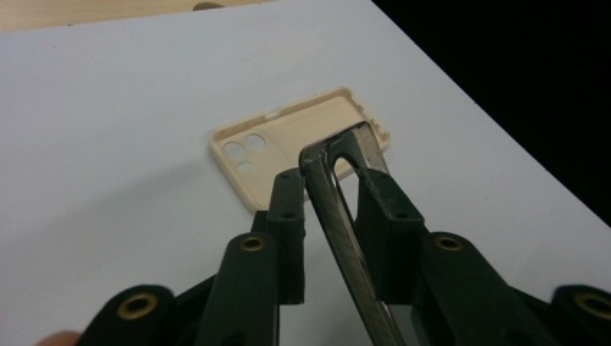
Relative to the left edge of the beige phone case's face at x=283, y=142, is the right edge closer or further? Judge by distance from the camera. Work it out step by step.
Normal (right, down, forward): [0.33, -0.50, -0.80]
Result: Further.
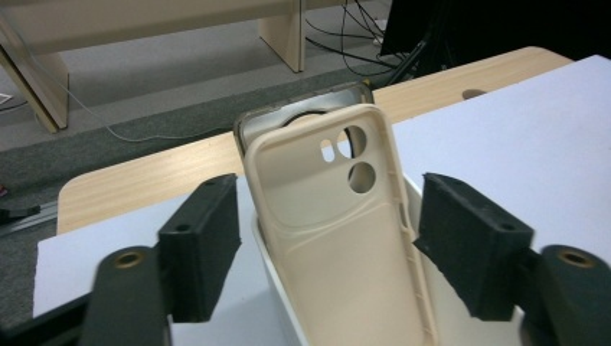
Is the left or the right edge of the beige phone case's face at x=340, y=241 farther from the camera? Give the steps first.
Normal (right, down, forward): [0.34, 0.09, -0.94]
Result: Right.
